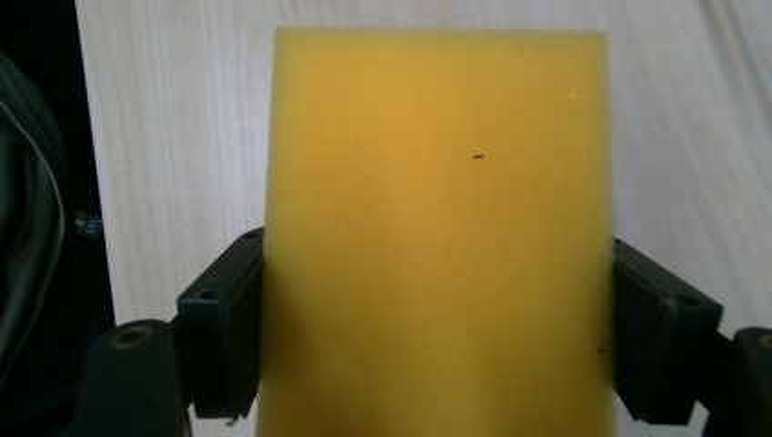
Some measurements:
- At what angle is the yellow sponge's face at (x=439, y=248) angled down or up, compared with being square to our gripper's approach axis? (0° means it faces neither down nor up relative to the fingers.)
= 18 deg up
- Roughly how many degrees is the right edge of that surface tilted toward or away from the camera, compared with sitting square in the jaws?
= 2 deg toward
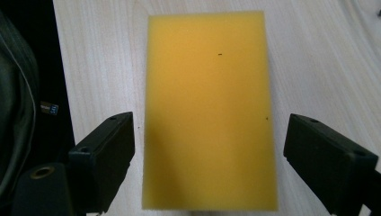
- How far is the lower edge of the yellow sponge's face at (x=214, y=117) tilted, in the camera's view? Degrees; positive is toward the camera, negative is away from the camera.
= 6
